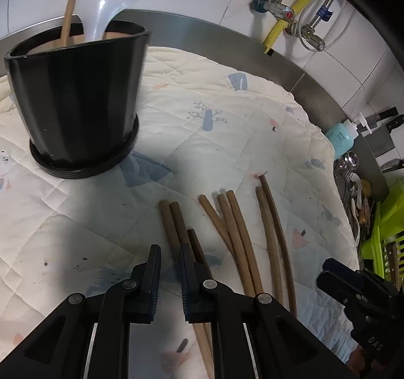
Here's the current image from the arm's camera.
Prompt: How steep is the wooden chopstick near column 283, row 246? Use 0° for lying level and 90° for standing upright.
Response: 1°.

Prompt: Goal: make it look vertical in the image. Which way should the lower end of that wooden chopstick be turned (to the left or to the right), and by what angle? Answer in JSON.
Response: {"turn": "left", "degrees": 13}

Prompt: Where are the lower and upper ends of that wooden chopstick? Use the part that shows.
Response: column 293, row 318 and column 260, row 175

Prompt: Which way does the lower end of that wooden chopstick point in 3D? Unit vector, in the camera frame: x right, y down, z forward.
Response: [0.23, 0.90, -0.38]

